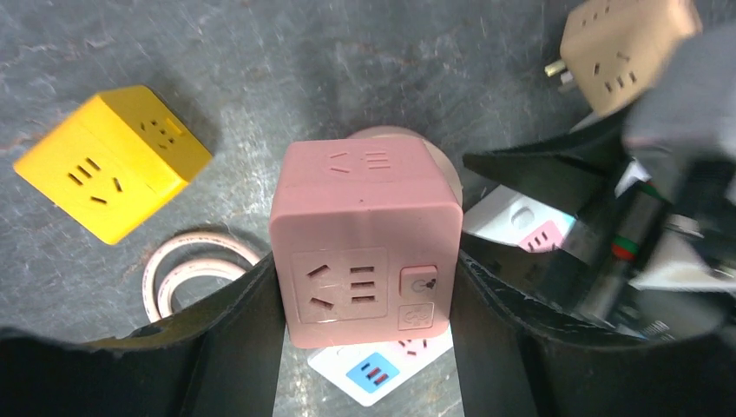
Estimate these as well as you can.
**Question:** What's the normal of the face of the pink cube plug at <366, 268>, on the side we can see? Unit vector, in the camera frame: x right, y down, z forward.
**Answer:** [0.07, 0.46, -0.89]

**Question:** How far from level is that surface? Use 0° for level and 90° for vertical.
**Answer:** 6°

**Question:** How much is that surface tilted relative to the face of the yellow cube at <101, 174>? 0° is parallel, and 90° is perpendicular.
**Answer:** 7°

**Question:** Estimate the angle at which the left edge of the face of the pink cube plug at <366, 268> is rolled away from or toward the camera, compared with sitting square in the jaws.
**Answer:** toward by 5°

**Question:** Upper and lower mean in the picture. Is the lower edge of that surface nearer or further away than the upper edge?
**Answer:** further away

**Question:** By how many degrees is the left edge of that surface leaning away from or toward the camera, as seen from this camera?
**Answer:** toward by 5°

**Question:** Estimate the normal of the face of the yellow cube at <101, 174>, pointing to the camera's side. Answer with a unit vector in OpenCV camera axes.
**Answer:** [0.14, 0.36, -0.92]

